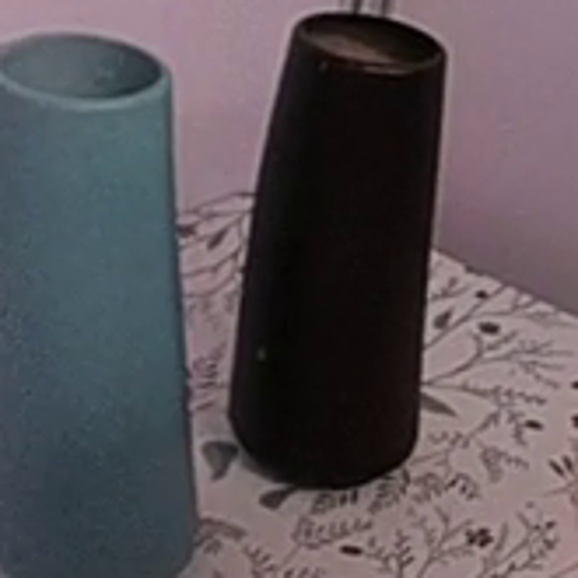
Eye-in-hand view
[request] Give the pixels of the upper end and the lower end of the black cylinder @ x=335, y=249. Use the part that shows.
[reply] x=367, y=14 and x=318, y=486
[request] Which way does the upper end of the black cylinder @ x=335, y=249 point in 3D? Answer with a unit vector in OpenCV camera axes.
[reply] x=0.09, y=-0.88, z=-0.47
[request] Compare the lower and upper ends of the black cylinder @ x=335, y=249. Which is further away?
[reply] lower
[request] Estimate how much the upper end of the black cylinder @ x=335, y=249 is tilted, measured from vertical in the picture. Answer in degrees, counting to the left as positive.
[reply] -6
